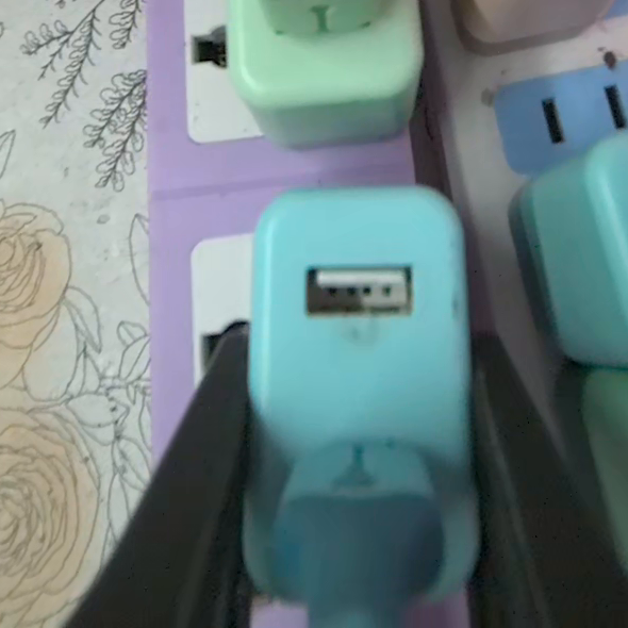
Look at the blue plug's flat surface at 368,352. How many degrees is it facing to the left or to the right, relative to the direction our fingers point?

4° left

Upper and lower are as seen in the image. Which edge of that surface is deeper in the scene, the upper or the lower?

Lower

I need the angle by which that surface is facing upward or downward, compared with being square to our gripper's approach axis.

43° up

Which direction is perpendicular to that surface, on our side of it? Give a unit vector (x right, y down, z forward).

[-0.10, 0.13, -0.99]

